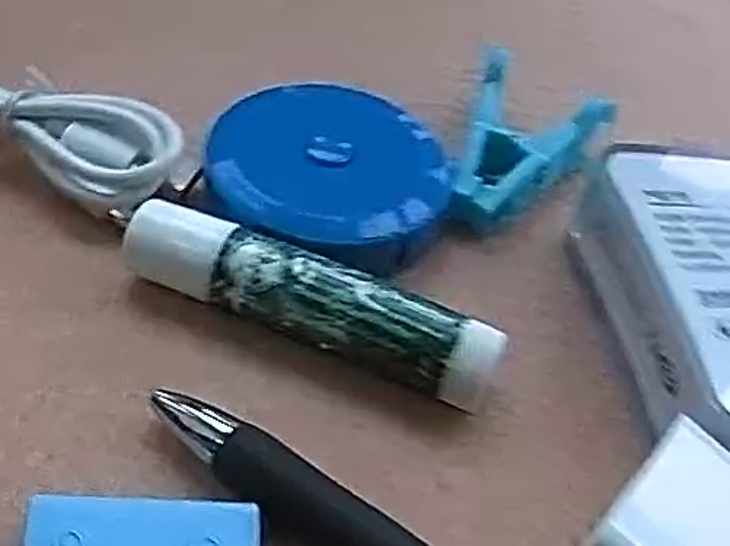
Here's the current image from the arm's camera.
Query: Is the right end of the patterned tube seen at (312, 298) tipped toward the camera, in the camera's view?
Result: Yes.
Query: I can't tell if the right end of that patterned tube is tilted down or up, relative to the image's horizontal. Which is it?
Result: Down.
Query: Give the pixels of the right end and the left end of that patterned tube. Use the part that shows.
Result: (490, 385) and (129, 222)
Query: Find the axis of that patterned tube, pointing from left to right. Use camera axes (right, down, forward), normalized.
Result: (0.90, 0.40, -0.14)
